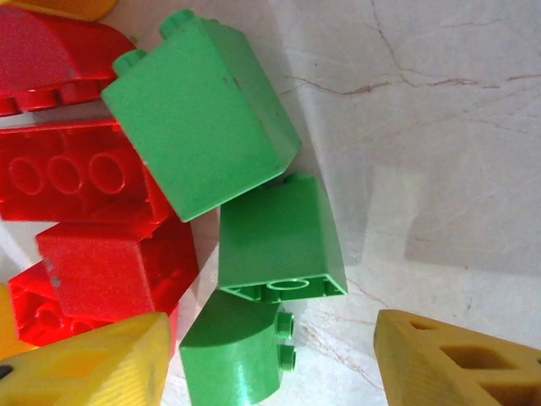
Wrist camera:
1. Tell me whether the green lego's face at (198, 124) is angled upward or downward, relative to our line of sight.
Down.
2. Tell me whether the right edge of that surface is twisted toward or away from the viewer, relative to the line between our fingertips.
Toward.
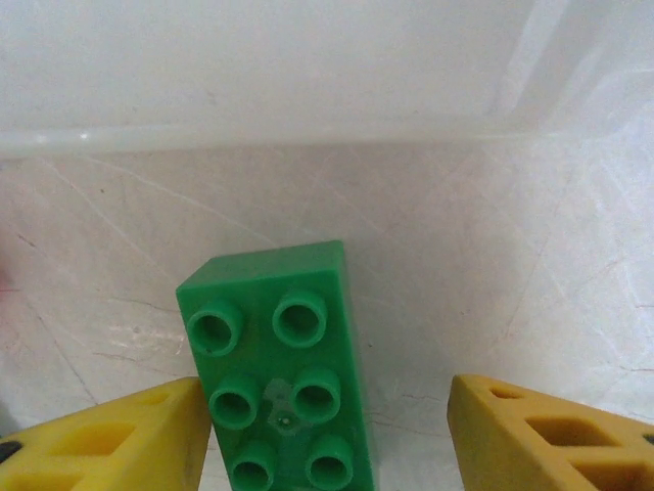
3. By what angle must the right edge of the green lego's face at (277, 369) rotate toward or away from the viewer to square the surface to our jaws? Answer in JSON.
{"turn": "away", "degrees": 3}
